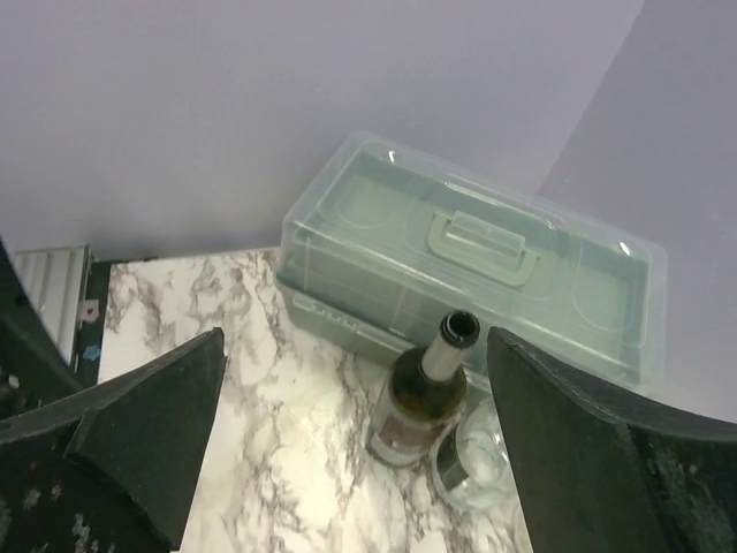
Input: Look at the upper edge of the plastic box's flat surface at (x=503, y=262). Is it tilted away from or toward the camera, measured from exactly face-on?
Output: away
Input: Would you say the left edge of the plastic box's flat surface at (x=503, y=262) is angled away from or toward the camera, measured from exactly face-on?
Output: toward
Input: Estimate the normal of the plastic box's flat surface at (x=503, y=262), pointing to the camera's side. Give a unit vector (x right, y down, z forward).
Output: (0.12, -0.57, -0.82)
